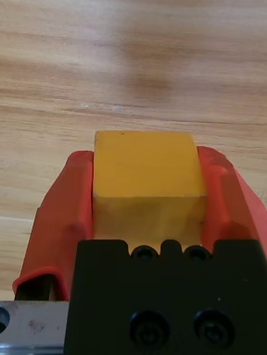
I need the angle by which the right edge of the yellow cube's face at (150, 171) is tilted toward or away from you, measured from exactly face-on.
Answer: 6 deg away from me
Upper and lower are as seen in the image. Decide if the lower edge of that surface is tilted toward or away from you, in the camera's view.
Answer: toward me
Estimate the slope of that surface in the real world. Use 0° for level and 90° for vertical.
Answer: 81 deg
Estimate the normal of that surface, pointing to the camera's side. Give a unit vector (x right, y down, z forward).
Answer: x=0.04, y=-0.68, z=-0.74
